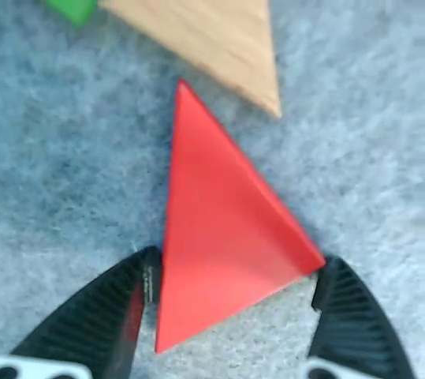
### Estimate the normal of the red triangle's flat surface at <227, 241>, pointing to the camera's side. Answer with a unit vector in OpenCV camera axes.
[0.03, 0.45, -0.89]

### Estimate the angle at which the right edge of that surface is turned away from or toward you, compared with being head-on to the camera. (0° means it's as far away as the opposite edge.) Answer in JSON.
{"direction": "away", "degrees": 4}

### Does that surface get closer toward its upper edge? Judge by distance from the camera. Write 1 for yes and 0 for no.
1

